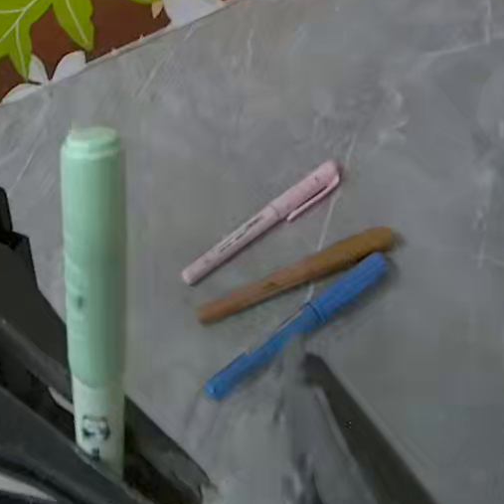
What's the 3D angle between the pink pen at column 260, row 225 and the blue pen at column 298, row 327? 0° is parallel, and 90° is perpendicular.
2 deg.

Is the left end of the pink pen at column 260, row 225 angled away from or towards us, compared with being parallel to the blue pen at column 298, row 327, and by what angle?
2 deg towards.

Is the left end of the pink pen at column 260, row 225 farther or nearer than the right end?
Nearer.

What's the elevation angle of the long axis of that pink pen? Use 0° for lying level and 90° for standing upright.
2 deg.

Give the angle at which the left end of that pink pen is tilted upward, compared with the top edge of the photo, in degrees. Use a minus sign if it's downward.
-35

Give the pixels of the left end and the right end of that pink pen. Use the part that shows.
column 182, row 279 and column 340, row 169

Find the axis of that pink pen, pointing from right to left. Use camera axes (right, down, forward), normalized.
(-0.81, 0.54, -0.22)

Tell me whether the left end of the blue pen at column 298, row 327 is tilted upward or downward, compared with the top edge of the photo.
Down.

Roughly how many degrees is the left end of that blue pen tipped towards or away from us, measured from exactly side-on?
11 deg towards.

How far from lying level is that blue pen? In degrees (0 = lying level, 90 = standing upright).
4 deg.

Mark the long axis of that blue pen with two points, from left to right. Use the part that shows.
column 208, row 395 and column 388, row 259

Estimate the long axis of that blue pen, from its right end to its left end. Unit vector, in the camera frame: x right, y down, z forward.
(-0.81, 0.55, -0.19)

